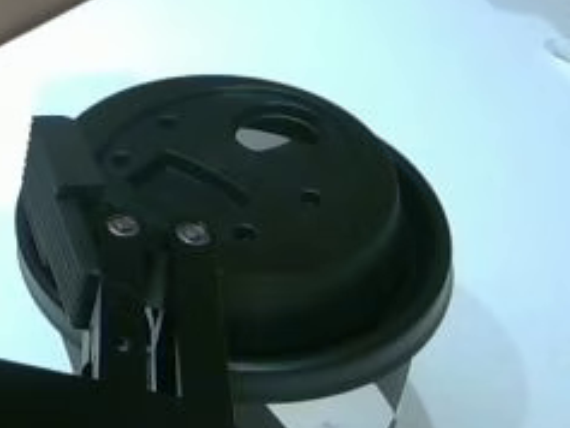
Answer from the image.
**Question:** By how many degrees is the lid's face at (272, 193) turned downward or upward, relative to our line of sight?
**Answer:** upward by 49 degrees

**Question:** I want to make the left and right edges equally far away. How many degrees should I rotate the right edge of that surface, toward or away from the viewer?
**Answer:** turn it toward the viewer by 2 degrees

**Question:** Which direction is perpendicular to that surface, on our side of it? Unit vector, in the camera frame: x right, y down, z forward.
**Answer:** [0.03, -0.74, -0.67]

